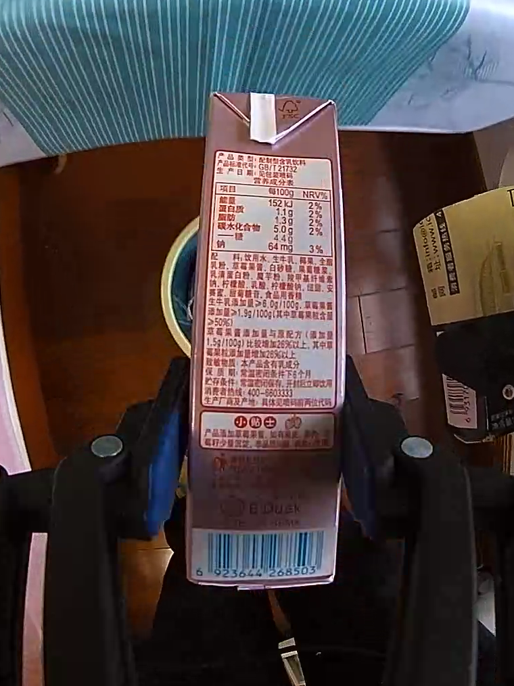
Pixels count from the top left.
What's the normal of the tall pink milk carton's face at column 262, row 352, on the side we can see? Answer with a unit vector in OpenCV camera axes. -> [0.08, -0.06, -1.00]
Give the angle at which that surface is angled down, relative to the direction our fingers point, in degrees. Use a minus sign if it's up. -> -29
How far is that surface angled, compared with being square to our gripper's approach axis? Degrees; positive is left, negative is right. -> -4
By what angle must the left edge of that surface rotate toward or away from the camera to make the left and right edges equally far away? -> Turn it away from the camera by 5°.
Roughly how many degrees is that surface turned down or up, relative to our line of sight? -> Up by 2°.
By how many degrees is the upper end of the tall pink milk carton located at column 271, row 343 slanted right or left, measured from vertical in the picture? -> Right by 2°.
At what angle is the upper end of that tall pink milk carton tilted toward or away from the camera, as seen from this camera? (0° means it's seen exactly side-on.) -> Away from the camera by 5°.
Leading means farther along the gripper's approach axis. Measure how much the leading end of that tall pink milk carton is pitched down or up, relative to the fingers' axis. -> Up by 61°.
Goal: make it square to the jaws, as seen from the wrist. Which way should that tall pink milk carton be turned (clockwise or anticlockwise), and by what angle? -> Turn it anticlockwise by 2°.
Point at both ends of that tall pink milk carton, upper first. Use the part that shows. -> column 276, row 92 and column 261, row 589
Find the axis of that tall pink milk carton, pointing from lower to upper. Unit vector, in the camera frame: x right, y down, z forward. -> [0.03, -1.00, 0.06]
